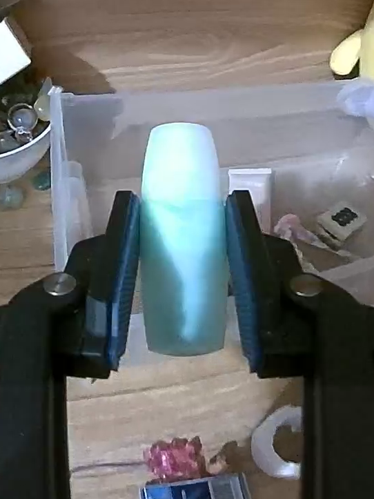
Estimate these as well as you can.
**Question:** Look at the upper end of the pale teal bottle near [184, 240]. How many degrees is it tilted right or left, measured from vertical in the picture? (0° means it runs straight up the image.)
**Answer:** 1 degree left.

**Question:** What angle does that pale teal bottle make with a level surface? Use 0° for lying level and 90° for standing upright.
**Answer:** 26 degrees.

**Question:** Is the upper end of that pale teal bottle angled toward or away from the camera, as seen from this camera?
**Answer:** Away.

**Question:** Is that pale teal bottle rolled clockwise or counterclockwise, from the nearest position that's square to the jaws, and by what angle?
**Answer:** 2 degrees counterclockwise.

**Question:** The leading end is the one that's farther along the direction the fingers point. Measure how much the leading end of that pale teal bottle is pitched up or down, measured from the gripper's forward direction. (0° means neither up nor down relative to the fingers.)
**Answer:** 46 degrees up.

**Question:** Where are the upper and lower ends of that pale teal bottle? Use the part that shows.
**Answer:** [181, 122] and [187, 356]

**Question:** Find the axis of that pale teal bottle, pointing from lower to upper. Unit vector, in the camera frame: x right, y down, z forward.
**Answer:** [-0.03, -0.99, 0.14]

